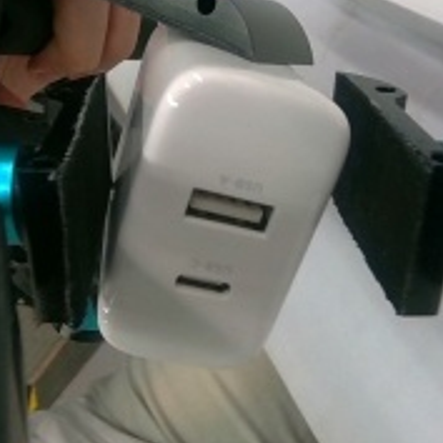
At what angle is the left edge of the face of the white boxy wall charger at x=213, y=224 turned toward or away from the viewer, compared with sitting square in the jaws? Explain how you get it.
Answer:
Normal (right, down, forward): [0.03, 0.55, -0.84]
Line between the fingertips: [1.00, 0.00, 0.09]
Result: away from the viewer by 3 degrees
